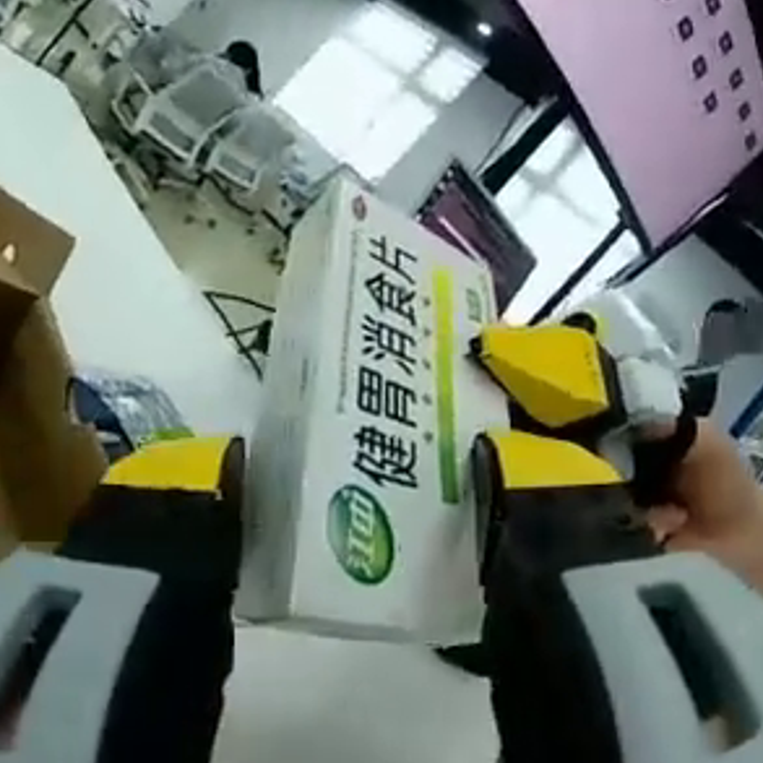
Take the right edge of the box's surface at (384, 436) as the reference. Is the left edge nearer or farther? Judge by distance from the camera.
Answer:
Nearer
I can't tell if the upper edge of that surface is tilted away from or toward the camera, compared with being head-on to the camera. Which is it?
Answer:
Away
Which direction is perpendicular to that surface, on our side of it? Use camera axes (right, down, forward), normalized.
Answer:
(0.65, -0.33, -0.68)
